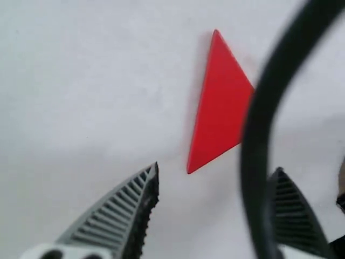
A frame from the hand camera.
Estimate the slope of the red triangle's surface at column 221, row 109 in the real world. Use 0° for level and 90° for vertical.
2 degrees
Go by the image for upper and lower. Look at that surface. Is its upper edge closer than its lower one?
Yep
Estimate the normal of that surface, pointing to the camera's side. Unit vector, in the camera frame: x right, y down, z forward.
x=0.03, y=0.42, z=-0.91
